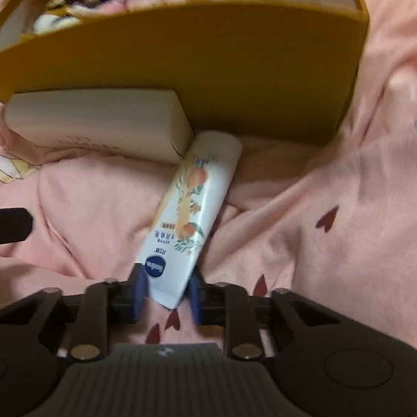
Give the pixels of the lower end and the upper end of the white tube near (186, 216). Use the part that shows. (150, 300) and (220, 131)
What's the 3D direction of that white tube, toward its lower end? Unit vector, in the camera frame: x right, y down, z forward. [-0.35, 0.89, -0.29]
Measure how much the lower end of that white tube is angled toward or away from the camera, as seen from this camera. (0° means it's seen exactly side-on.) 15 degrees toward
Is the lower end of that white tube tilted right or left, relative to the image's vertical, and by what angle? 22 degrees left
